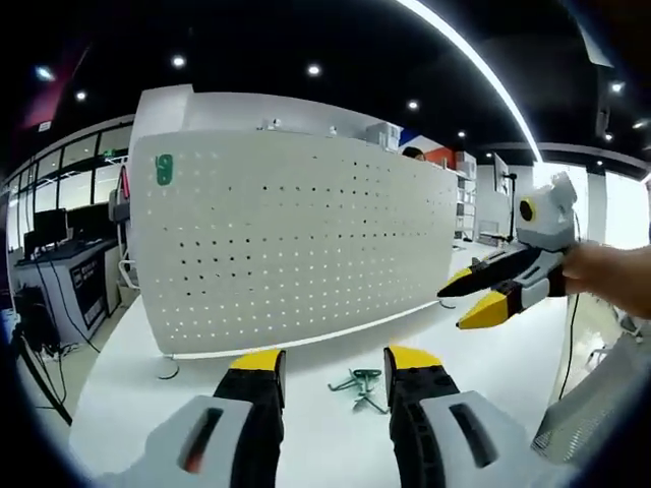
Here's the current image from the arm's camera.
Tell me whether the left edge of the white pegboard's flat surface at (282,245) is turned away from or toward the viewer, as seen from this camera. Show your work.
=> Normal (right, down, forward): (0.42, 0.18, -0.89)
Result: toward
